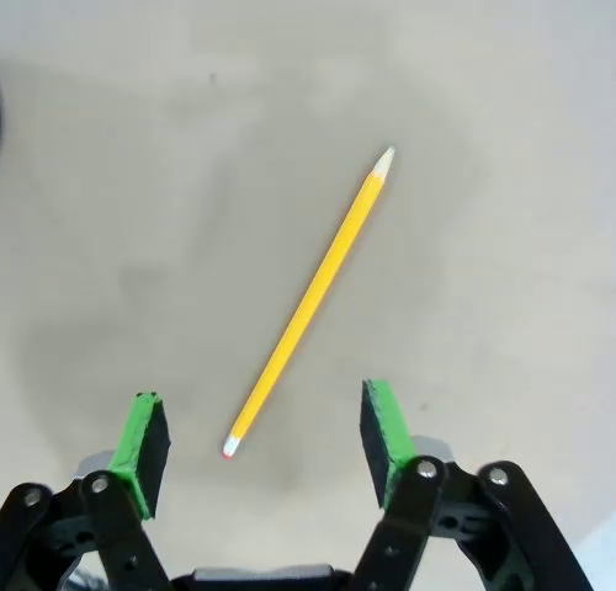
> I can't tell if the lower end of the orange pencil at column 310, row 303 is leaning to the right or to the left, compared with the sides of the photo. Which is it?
Left
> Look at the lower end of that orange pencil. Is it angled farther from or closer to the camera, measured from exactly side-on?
Farther
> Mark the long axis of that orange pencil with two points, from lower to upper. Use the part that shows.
column 223, row 457 and column 392, row 147
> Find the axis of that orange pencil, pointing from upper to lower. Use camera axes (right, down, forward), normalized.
(-0.45, 0.83, 0.34)
